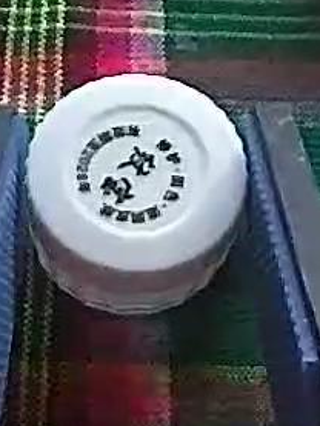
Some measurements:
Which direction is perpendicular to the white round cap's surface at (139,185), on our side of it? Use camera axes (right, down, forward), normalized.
x=0.00, y=-0.22, z=-0.98
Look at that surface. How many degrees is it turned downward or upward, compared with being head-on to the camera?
14° up
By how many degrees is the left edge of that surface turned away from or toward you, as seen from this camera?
1° away
